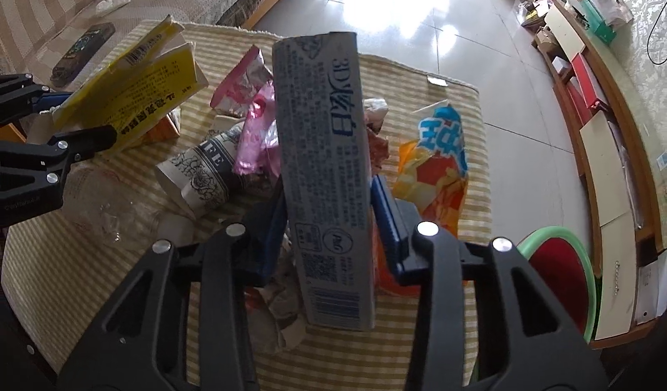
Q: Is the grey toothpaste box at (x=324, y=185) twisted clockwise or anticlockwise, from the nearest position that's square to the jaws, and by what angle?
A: 5° anticlockwise
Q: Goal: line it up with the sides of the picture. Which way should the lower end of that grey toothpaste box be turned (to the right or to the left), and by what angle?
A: Turn it 6° to the left
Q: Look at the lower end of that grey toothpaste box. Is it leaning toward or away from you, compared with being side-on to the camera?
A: Away from me
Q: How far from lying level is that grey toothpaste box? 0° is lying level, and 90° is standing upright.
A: 43°
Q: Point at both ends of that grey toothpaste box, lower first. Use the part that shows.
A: (x=341, y=333) and (x=311, y=34)
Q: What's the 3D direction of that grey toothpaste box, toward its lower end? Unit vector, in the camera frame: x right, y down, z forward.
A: (0.08, 0.91, 0.41)
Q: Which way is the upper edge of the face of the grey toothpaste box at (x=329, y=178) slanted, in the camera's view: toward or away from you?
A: Toward me
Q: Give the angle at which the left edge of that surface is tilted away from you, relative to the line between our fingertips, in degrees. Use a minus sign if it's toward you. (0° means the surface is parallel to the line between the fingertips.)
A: 14
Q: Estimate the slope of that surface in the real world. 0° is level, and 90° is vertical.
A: 48°
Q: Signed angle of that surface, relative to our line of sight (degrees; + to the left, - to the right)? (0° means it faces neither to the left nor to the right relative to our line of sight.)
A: 15
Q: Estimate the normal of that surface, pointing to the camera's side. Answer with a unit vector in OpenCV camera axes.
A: (-0.23, 0.42, -0.88)
